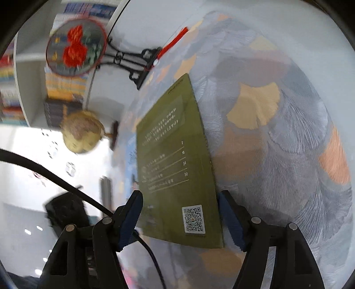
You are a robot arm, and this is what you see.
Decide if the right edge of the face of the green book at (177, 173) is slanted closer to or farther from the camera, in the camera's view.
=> Closer to the camera
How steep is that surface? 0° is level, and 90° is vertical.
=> 1 degree
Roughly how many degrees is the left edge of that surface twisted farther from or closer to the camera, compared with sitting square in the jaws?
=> 51 degrees farther from the camera
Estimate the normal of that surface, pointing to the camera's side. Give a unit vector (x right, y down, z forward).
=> (-0.78, -0.17, -0.61)
